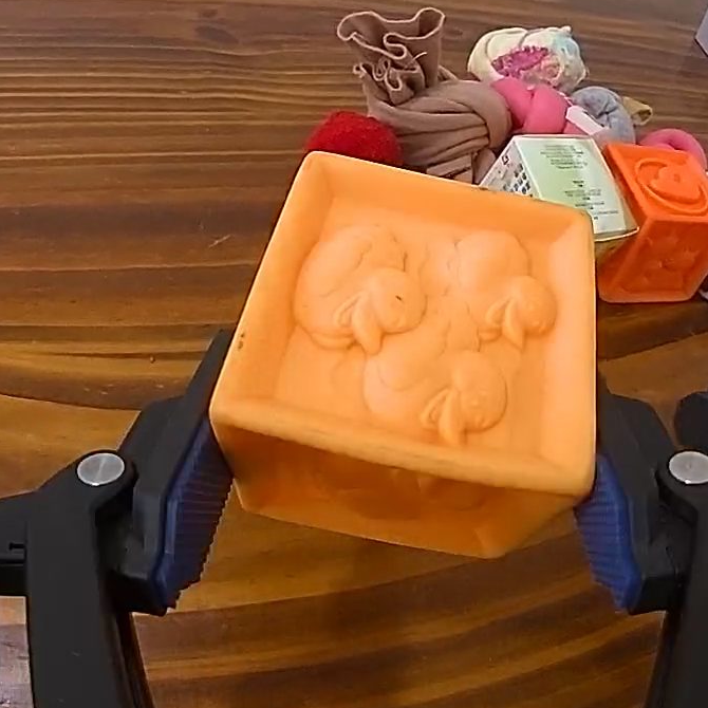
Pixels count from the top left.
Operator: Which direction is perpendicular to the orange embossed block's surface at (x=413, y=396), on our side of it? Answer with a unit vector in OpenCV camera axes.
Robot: x=0.05, y=-0.45, z=-0.89
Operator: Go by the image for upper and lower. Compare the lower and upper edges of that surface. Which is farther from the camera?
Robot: the upper edge
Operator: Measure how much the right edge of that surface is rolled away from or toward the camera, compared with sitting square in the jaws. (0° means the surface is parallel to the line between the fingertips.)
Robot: 5 deg away from the camera
